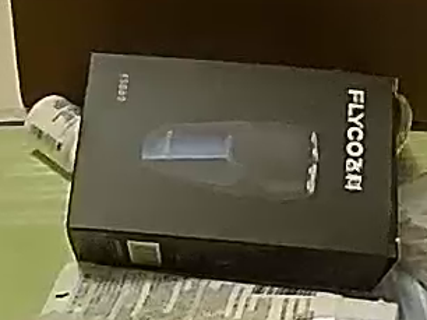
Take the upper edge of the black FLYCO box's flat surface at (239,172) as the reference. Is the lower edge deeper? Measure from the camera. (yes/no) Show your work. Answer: Normal (right, down, forward): (-0.01, -0.39, -0.92)
Result: No
